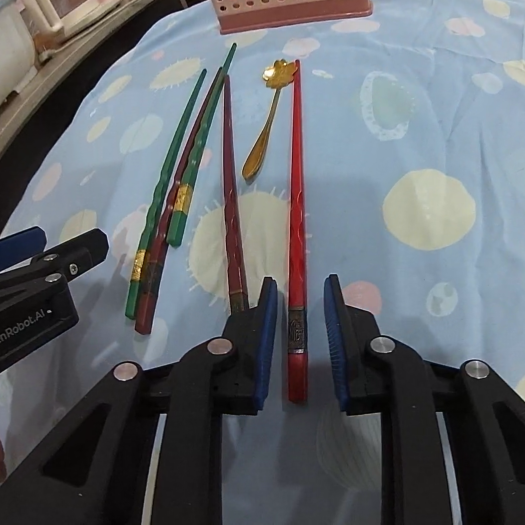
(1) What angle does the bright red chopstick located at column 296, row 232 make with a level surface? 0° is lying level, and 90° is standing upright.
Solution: 1°.
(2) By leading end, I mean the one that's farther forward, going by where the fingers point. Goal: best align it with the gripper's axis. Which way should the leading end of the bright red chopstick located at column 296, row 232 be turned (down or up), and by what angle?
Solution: Turn it down by 40°.
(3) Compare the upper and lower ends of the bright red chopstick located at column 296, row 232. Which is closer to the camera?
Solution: Lower.
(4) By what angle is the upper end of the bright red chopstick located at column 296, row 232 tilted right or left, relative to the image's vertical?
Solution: 0°.
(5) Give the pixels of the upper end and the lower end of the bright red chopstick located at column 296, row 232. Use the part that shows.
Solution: column 296, row 60 and column 298, row 403
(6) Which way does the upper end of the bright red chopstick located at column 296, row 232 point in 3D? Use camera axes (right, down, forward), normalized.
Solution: x=0.05, y=-0.90, z=0.42
